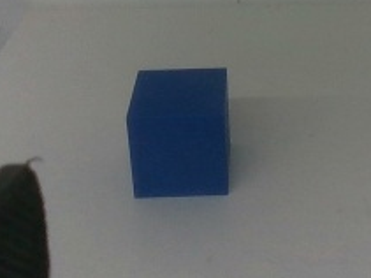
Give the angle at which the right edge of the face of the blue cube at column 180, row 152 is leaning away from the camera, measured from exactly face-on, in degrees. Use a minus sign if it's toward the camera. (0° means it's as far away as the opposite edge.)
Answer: -5
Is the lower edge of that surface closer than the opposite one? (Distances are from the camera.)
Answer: No.
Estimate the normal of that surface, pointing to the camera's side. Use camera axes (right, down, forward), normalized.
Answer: (-0.07, 0.58, -0.81)
